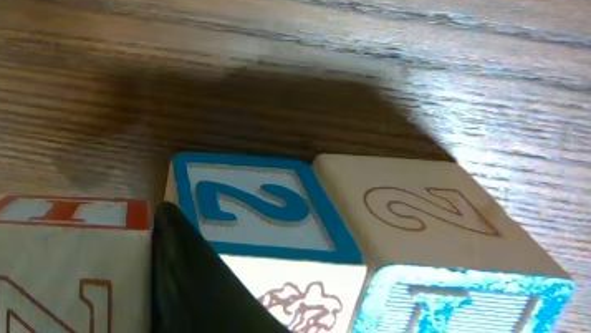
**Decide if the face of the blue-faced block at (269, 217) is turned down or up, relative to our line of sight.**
Up.

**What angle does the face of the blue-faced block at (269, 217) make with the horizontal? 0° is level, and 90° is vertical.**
85°.

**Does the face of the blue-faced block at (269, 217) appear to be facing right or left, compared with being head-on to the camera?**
Right.

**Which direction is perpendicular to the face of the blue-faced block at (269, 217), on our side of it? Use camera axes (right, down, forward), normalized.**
[0.22, -0.86, -0.46]

